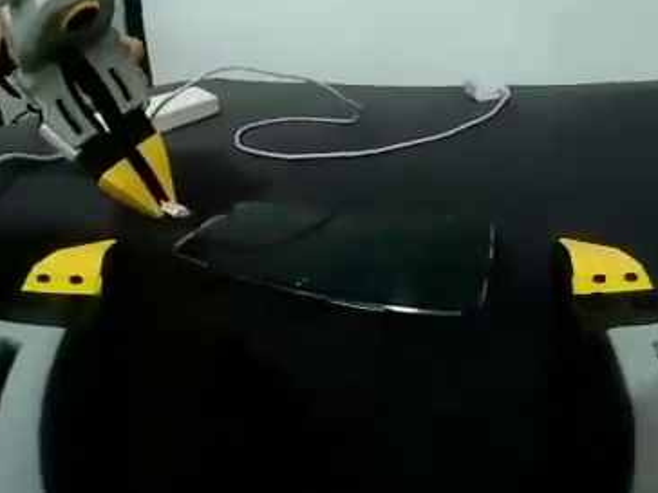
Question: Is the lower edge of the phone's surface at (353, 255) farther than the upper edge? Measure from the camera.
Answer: No

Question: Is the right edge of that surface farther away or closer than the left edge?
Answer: Closer

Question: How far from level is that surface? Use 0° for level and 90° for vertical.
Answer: 2 degrees

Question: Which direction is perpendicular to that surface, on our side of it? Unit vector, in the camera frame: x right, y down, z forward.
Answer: (-0.12, -0.84, -0.53)

